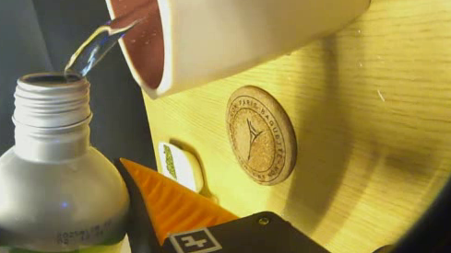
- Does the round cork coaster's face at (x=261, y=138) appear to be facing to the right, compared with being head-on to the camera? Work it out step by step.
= Normal (right, down, forward): (-0.86, 0.30, -0.41)
Result: No
